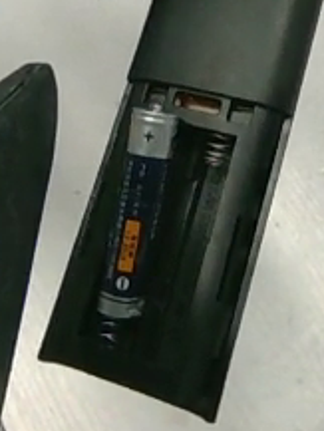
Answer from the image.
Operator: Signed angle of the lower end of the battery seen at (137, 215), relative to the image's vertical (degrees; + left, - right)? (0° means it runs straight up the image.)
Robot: 10
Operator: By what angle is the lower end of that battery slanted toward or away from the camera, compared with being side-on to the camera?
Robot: 2 degrees away.
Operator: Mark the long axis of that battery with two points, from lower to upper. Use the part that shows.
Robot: (114, 336) and (157, 104)
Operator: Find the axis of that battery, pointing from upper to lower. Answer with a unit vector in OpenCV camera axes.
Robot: [-0.17, 0.98, 0.03]
